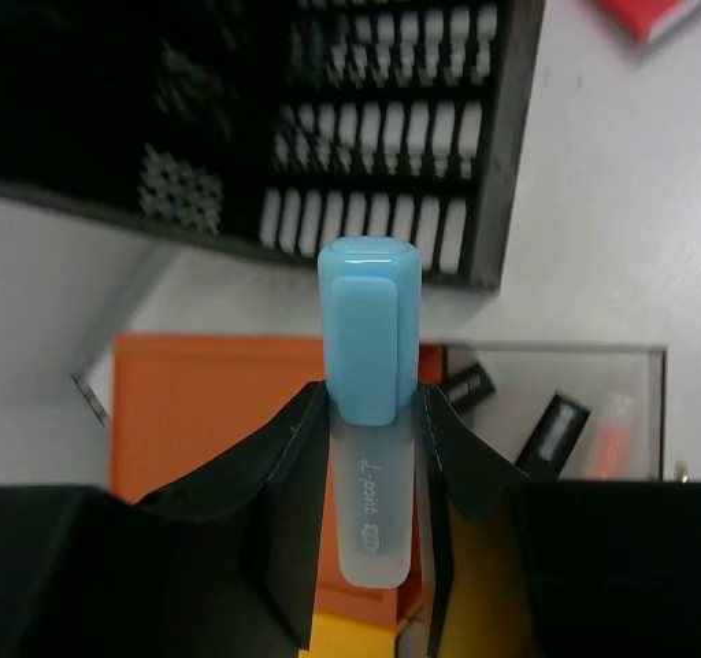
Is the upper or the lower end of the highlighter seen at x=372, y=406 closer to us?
upper
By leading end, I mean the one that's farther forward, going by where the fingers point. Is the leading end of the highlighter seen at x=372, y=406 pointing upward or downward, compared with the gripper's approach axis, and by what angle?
68 degrees up
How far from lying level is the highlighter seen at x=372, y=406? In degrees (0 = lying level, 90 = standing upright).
27 degrees
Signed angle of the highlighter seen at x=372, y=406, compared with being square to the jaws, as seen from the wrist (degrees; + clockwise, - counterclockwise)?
2
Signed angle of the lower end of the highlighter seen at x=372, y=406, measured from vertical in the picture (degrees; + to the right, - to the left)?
0
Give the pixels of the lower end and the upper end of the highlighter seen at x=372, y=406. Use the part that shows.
x=371, y=587 and x=374, y=237
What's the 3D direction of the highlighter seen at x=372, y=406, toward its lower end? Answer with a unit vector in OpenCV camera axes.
x=0.01, y=0.88, z=0.47
